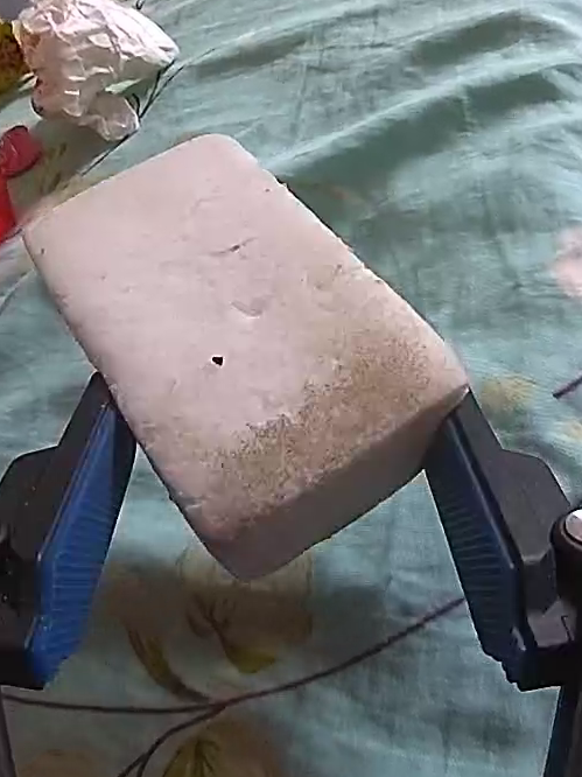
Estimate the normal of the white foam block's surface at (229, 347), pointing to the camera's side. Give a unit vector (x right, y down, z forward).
[-0.13, -0.50, -0.85]
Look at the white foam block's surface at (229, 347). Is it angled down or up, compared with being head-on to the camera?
up
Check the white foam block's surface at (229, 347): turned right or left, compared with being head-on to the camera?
left
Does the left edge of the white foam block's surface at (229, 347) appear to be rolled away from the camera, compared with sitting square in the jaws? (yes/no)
yes
